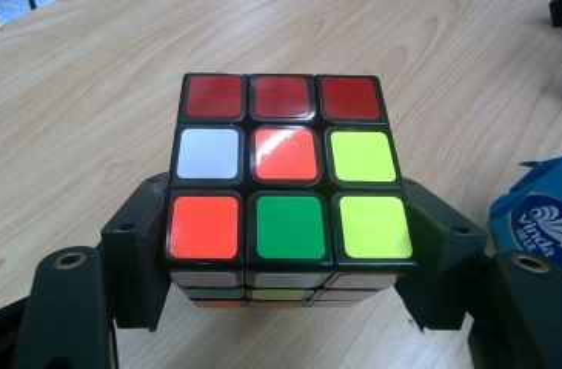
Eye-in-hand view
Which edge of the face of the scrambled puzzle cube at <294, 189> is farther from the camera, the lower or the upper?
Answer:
Upper.
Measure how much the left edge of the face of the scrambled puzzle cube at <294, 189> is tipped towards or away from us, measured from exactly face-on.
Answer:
Towards by 8 degrees.
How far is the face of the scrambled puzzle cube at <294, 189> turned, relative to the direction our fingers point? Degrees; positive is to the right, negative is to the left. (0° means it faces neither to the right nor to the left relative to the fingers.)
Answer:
0
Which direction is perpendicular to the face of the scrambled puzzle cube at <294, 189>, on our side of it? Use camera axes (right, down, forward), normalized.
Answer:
(0.10, -0.42, -0.90)
